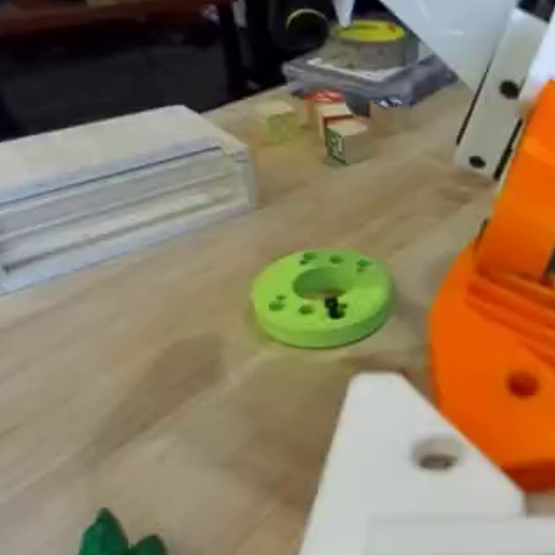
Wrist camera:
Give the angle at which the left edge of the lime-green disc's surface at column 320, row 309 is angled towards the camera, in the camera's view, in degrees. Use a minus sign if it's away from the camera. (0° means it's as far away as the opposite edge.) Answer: -9
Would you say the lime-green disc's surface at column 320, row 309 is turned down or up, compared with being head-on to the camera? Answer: up
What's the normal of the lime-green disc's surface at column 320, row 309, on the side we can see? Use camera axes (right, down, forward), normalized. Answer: [-0.13, -0.79, -0.60]
